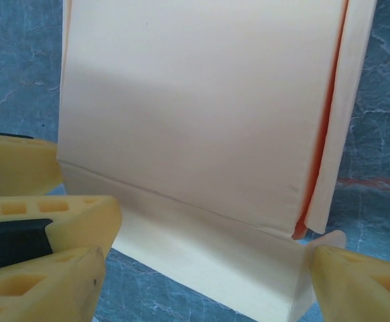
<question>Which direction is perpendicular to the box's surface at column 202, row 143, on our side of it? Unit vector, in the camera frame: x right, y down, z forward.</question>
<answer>[-0.50, 0.05, -0.87]</answer>
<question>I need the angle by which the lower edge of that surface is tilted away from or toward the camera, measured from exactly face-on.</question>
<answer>0°</answer>
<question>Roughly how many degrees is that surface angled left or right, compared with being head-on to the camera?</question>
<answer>left by 28°</answer>
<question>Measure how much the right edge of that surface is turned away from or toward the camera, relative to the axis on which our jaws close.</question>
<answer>toward by 27°</answer>
